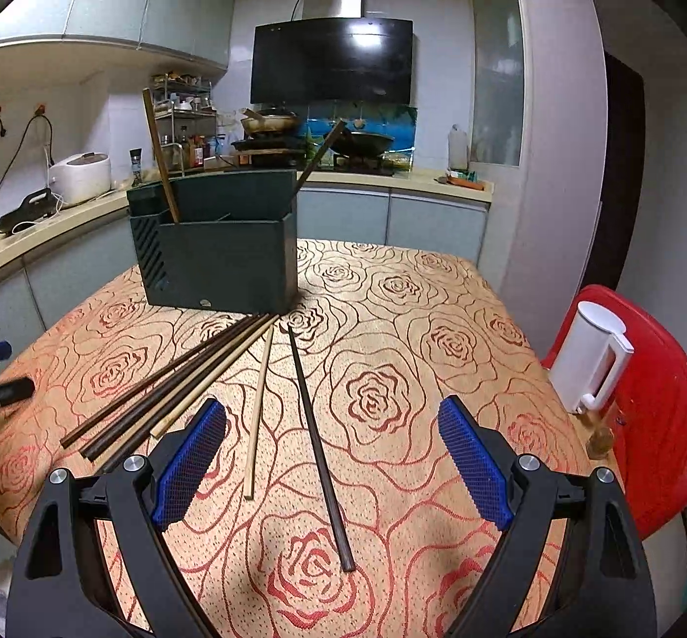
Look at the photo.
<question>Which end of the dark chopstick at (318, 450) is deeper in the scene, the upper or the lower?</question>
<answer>the upper end</answer>
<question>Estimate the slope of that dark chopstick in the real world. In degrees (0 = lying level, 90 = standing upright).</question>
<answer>1°</answer>
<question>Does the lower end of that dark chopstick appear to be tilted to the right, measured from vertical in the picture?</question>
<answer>yes</answer>
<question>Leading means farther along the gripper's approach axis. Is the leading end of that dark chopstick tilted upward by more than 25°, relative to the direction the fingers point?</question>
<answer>no</answer>
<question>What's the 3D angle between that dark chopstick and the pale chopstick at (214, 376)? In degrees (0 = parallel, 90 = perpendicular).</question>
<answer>35°</answer>
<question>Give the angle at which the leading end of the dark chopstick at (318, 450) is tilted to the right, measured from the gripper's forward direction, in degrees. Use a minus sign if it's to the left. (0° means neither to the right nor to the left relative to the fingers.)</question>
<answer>-13</answer>
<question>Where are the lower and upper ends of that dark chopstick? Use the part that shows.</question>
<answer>(351, 571) and (290, 325)</answer>
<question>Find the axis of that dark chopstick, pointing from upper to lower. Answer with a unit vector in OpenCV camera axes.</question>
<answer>[0.25, 0.50, -0.83]</answer>
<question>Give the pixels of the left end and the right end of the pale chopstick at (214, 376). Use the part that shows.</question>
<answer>(154, 436) and (277, 316)</answer>
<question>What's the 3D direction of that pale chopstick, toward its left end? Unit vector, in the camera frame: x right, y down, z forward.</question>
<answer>[-0.35, 0.47, -0.81]</answer>
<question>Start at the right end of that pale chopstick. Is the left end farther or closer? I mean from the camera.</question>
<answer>closer</answer>
